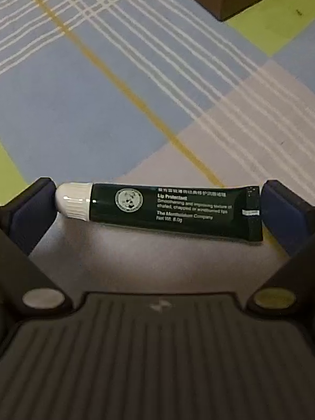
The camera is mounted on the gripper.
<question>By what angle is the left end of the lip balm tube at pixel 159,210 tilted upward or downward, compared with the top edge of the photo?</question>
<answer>6° up</answer>
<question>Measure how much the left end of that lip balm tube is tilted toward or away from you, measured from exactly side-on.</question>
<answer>2° toward</answer>
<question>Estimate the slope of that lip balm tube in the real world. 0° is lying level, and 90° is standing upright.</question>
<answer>5°</answer>
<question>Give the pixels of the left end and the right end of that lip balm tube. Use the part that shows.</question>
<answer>54,196 and 264,219</answer>
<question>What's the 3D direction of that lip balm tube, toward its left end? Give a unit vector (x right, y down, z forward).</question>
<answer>x=-0.99, y=-0.11, z=-0.03</answer>
